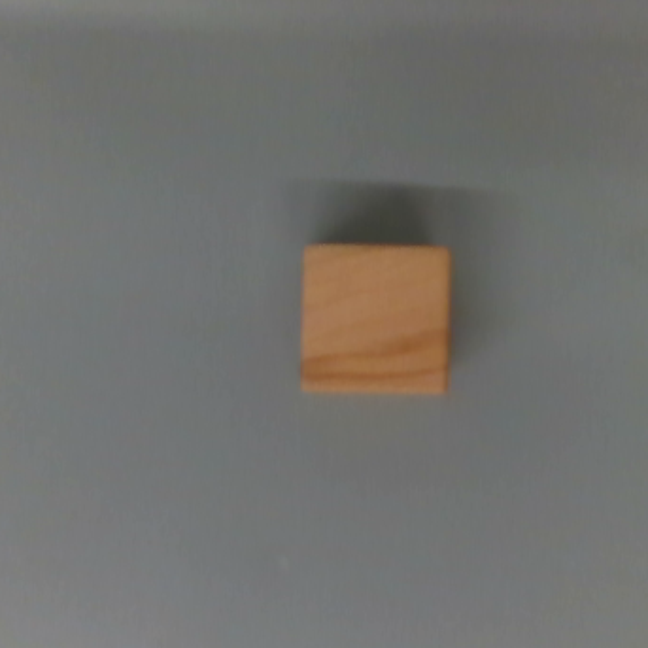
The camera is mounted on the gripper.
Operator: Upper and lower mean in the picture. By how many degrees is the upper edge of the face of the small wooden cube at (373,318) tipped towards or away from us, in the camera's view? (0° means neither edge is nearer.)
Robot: 1 degree towards us
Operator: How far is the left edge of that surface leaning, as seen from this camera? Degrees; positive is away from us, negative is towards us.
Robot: -2
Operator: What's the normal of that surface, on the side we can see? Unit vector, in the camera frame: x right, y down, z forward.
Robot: x=-0.01, y=0.02, z=-1.00
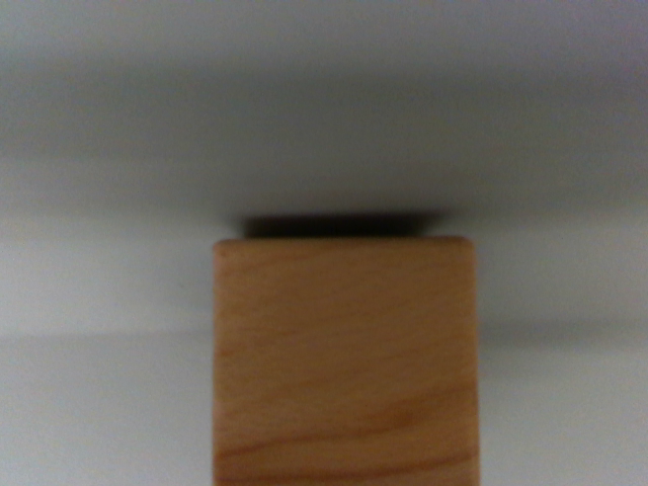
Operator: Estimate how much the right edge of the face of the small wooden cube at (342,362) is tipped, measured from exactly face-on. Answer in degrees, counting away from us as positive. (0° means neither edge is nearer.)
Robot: 3
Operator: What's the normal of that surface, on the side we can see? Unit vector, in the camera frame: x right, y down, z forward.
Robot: x=0.03, y=-0.05, z=-1.00
